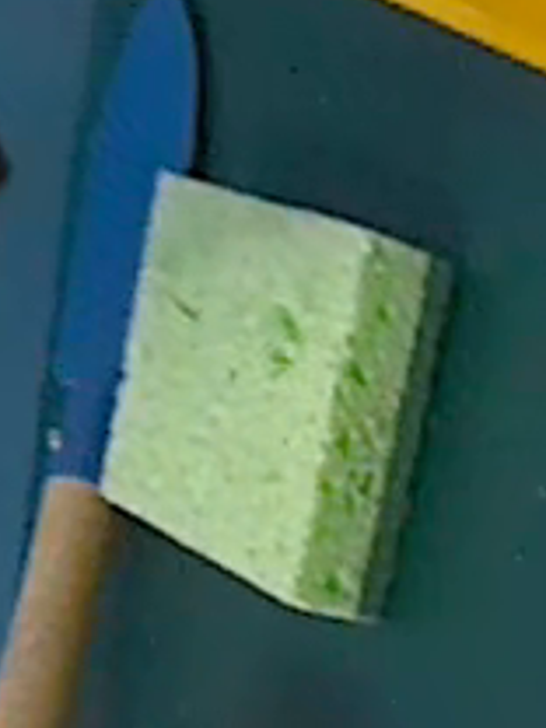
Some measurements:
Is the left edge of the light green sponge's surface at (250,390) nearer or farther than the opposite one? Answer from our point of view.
Farther.

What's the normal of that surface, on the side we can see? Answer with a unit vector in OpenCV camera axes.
x=-0.90, y=-0.22, z=-0.37

